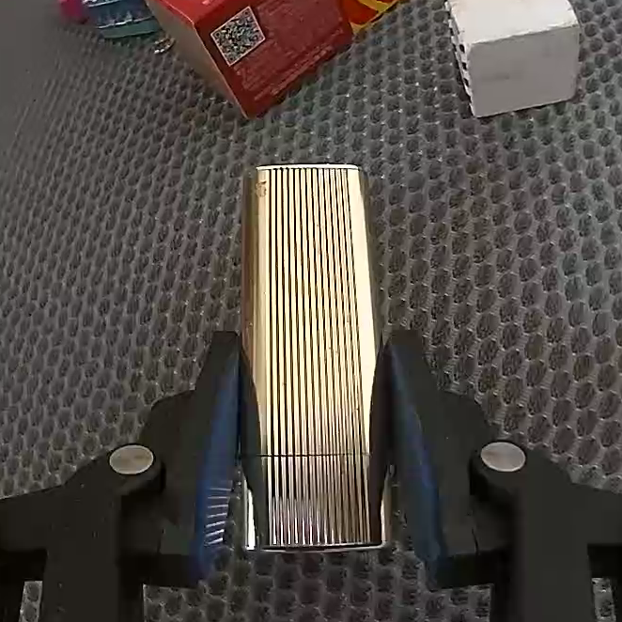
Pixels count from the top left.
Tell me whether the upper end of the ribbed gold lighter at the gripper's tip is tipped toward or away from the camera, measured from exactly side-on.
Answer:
away
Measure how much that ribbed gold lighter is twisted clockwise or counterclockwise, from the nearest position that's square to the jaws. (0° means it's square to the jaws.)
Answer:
3° counterclockwise
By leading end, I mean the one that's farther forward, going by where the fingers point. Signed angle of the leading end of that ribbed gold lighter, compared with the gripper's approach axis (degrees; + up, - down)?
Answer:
47
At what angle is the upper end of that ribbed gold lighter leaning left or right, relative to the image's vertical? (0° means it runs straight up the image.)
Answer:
2° left
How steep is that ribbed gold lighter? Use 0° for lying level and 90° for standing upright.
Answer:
3°
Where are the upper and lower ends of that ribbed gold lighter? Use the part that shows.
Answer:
(305, 164) and (319, 549)
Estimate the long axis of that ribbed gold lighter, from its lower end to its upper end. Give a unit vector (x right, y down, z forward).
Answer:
[-0.03, -0.96, 0.29]
